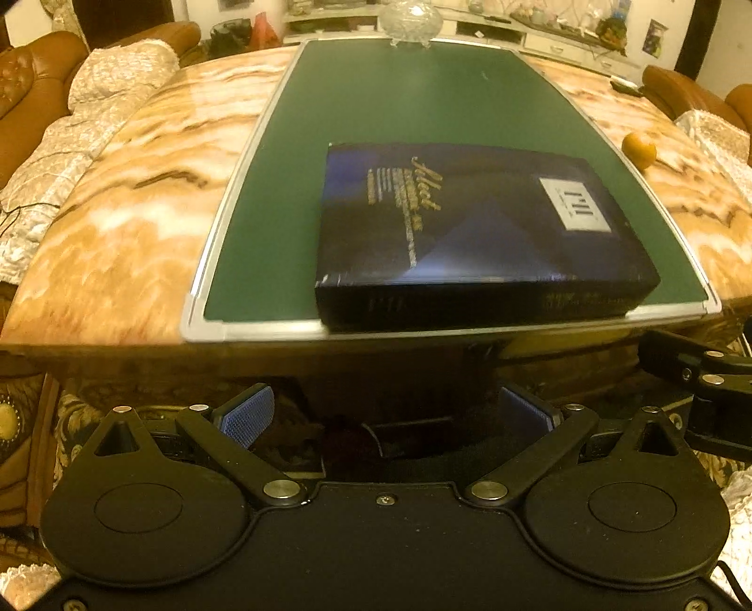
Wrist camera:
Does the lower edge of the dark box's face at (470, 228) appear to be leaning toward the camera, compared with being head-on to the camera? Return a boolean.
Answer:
True
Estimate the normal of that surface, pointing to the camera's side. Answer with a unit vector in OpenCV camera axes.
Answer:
[0.02, -0.54, -0.84]
